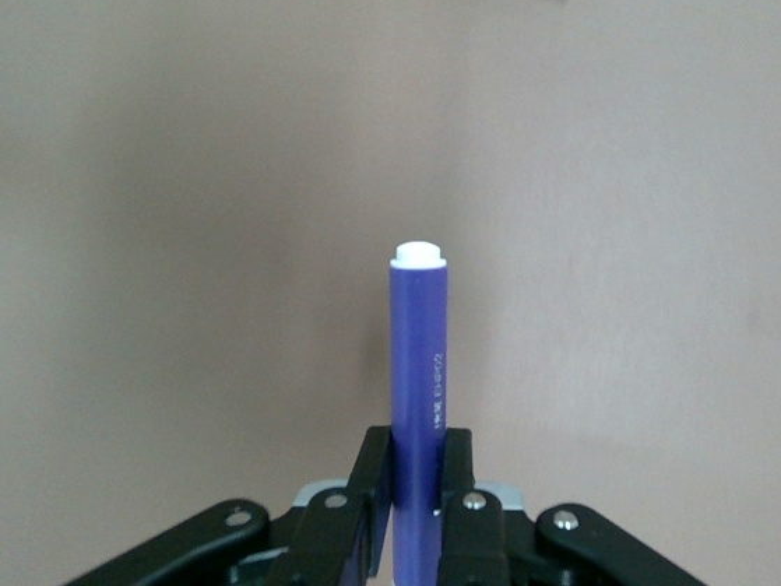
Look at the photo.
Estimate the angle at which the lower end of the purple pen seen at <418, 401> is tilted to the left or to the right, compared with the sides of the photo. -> left by 1°
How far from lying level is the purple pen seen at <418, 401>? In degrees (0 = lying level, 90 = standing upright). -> 7°
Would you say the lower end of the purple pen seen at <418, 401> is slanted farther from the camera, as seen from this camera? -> yes
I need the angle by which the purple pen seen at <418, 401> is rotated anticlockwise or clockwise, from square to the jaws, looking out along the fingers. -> clockwise by 2°
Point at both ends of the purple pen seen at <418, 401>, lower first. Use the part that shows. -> <416, 585> and <420, 242>
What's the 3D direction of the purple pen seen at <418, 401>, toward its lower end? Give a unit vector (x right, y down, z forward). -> (0.00, 0.99, 0.16)
